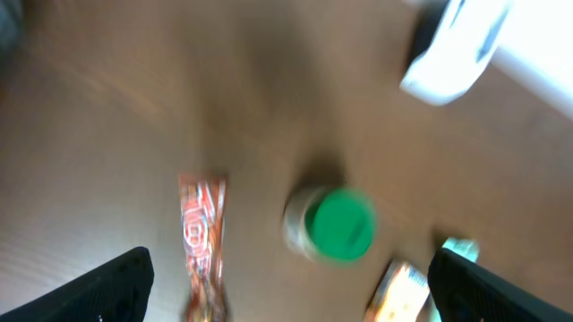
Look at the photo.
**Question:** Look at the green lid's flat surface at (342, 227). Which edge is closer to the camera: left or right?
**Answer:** the left edge

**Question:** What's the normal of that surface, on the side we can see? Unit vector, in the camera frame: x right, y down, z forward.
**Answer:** [0.36, -0.12, -0.93]

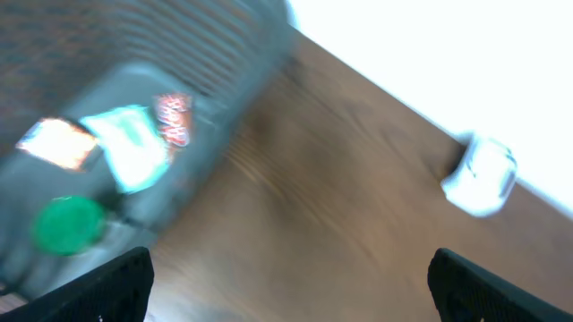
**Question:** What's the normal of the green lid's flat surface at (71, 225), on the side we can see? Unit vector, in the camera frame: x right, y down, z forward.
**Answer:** [0.21, -0.38, -0.90]

